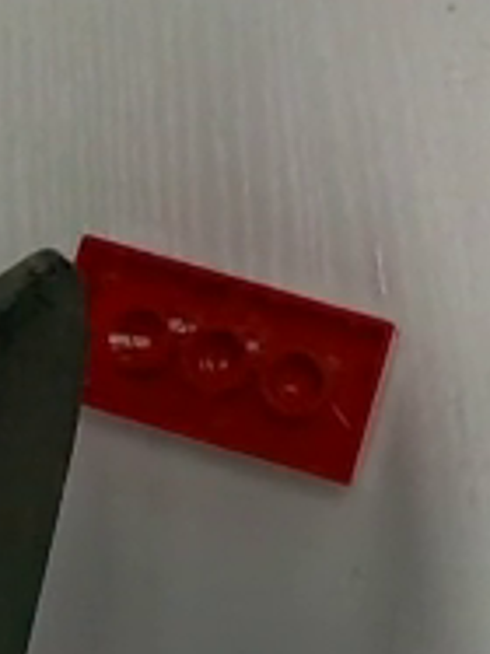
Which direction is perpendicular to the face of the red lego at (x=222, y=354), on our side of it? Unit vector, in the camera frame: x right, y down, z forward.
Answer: [-0.18, -0.04, -0.98]
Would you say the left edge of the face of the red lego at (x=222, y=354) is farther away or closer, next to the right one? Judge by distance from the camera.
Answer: Farther away
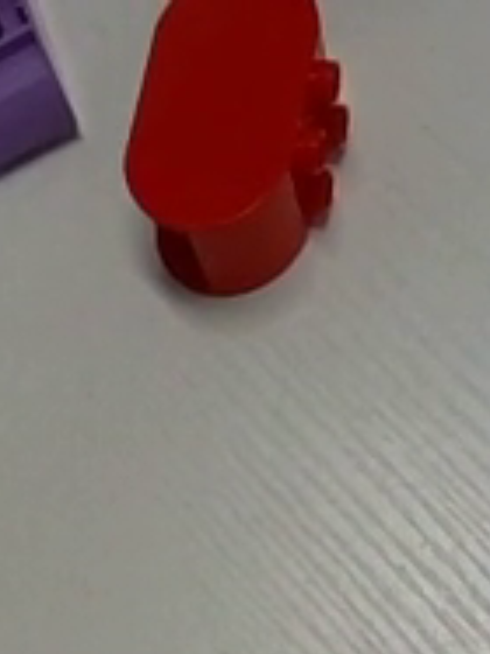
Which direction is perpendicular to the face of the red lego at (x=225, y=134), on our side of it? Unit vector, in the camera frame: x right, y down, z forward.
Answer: [-0.18, -0.42, -0.89]
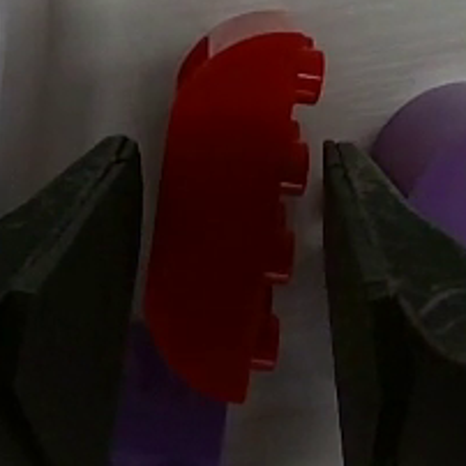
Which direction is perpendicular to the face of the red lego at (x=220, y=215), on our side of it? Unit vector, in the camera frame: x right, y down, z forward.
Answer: [0.04, 0.34, -0.94]
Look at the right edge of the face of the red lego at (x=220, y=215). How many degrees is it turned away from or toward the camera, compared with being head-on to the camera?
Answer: 1 degree away
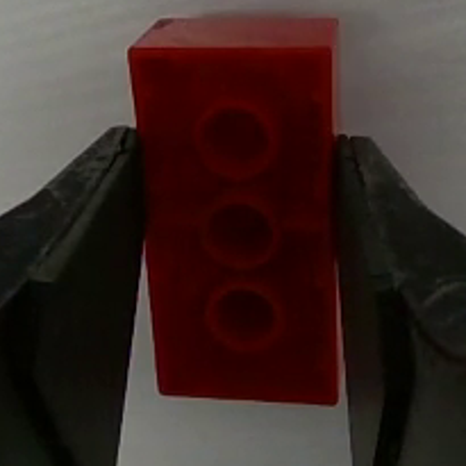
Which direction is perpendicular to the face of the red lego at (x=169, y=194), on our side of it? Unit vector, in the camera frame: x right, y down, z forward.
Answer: [-0.13, 0.47, -0.88]
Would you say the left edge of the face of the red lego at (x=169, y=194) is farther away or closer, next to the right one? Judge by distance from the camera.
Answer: Farther away
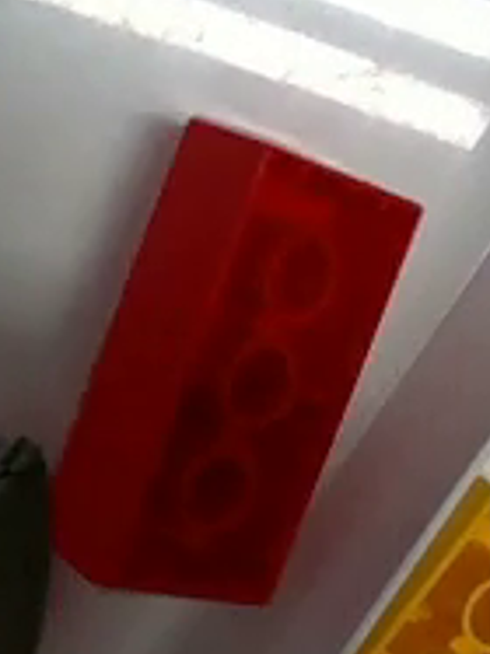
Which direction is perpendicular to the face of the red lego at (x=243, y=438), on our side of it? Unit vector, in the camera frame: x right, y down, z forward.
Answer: [0.36, 0.20, -0.91]
